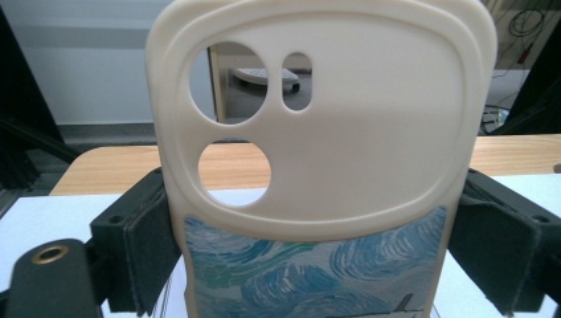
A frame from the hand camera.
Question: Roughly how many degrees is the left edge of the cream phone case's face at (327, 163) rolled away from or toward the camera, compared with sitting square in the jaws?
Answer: toward by 2°

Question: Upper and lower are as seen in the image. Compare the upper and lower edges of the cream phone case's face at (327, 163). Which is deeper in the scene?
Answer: lower

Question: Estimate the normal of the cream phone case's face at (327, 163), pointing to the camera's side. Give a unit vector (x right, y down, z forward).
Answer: [0.03, 0.32, -0.95]

